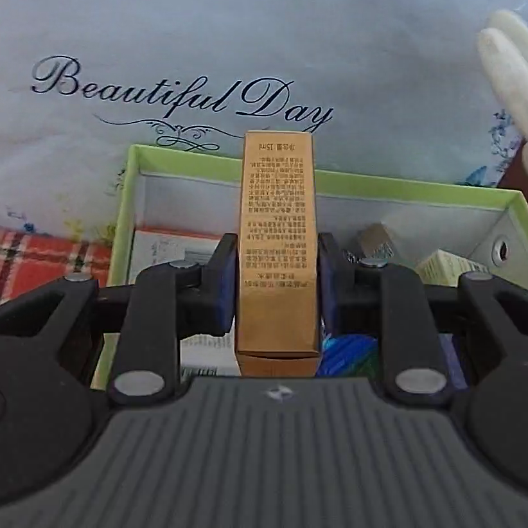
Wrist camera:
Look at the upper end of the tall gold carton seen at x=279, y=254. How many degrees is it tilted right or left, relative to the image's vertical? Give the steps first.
Ends: upper x=279, y=131; lower x=278, y=377
Result: 0 degrees.
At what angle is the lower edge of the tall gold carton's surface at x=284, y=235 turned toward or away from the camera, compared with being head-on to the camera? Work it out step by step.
Normal (right, down, forward): x=-0.01, y=-0.39, z=-0.92
Result: Toward the camera by 26 degrees.
